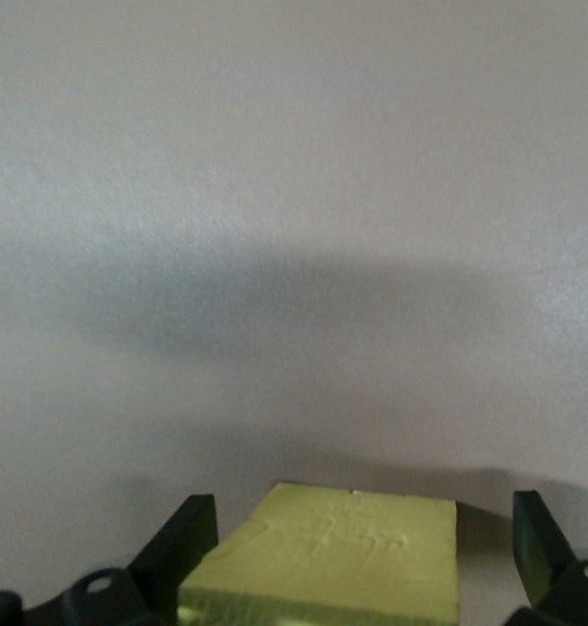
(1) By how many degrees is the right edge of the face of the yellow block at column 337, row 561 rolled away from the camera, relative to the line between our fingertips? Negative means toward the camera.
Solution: 4
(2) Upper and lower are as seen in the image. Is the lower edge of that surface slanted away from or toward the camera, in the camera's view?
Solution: Toward the camera.
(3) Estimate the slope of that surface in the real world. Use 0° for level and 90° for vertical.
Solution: 89°.
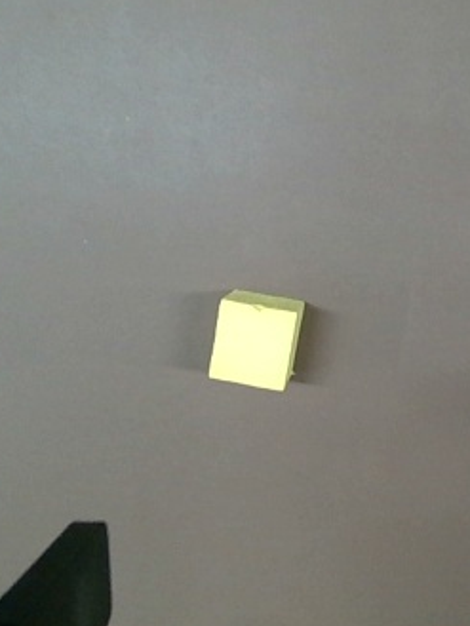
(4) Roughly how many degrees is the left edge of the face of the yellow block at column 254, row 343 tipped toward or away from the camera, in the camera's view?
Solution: Away from the camera by 9°.
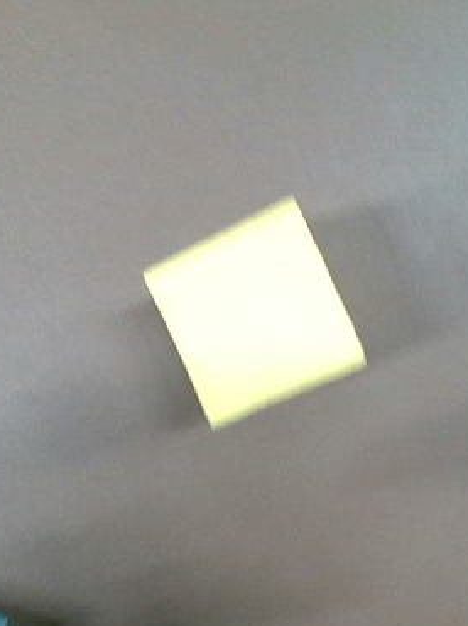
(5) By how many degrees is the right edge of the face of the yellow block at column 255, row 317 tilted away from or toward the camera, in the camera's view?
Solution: Toward the camera by 6°.
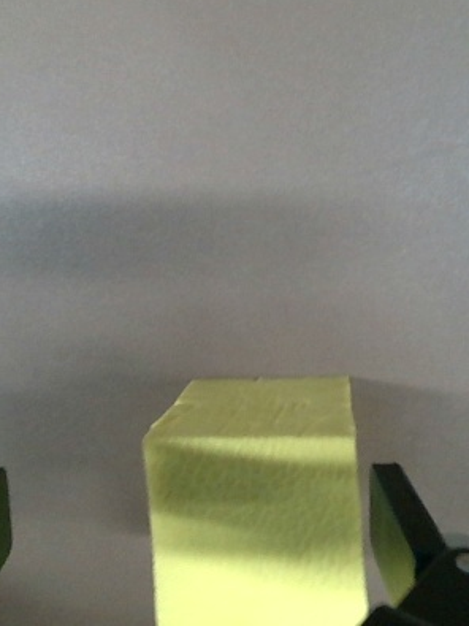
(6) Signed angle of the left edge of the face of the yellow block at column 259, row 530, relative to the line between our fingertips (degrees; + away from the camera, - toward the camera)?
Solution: 10
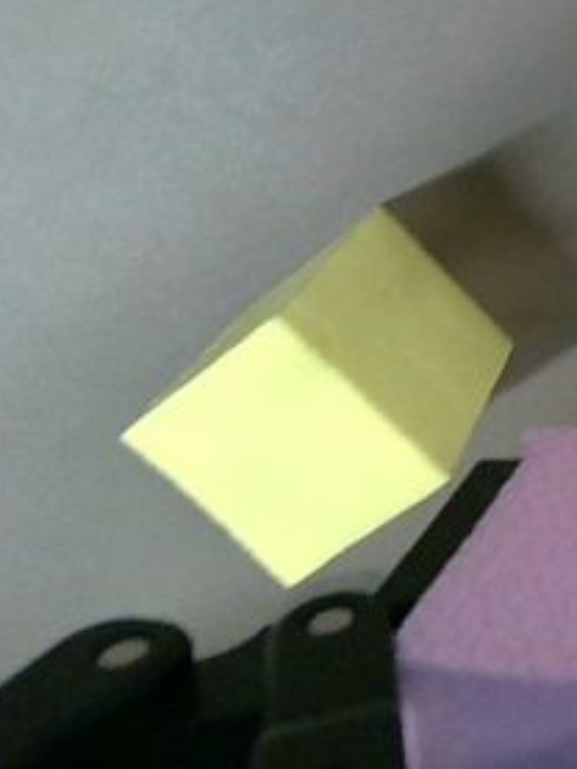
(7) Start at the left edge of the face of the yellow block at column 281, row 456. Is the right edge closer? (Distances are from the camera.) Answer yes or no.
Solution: Yes.
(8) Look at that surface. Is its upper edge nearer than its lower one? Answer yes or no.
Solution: Yes.
